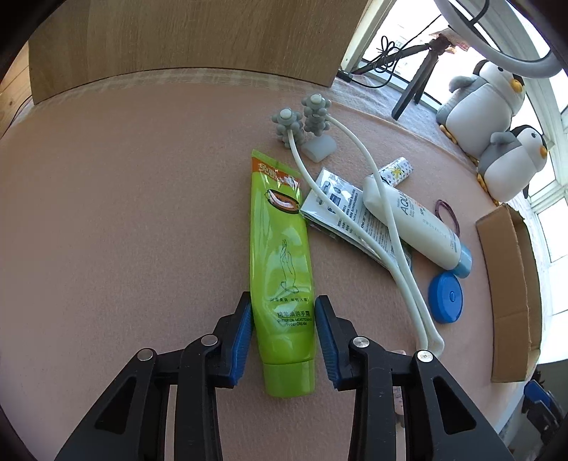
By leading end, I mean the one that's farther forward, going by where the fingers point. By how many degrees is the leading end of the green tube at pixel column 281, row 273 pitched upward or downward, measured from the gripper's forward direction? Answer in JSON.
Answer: {"direction": "up", "degrees": 50}
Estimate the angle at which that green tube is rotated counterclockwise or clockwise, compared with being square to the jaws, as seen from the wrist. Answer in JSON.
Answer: {"direction": "CCW", "degrees": 5}
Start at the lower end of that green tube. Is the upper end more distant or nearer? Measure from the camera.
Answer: More distant.
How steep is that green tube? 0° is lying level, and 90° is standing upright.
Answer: 4°.
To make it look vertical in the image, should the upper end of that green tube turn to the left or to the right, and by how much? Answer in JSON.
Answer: {"turn": "right", "degrees": 4}
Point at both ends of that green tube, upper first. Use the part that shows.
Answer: column 273, row 149 and column 290, row 397
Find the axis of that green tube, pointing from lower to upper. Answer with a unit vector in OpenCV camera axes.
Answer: (-0.07, -0.88, 0.47)
